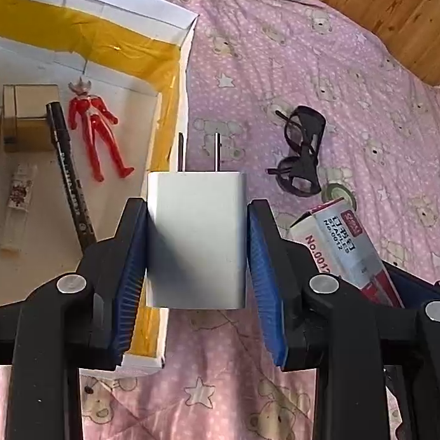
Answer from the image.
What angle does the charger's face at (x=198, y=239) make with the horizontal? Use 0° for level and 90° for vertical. 39°
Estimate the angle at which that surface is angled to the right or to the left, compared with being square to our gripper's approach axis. 6° to the left
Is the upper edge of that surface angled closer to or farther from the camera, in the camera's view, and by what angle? 5° closer to the camera
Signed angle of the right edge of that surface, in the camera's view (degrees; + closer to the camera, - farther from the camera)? 4
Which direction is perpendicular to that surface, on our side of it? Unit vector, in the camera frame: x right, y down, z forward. (-0.02, 0.04, -1.00)
